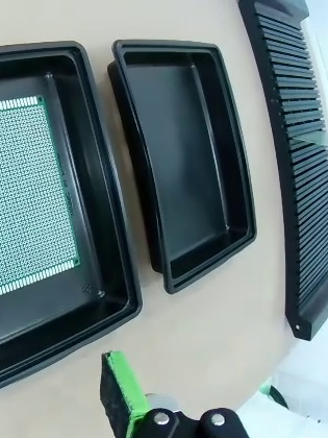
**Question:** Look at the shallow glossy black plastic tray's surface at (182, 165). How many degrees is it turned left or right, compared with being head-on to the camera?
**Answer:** Right by 49°.

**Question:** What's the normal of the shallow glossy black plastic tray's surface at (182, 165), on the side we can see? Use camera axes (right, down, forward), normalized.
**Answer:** x=0.72, y=0.04, z=-0.69

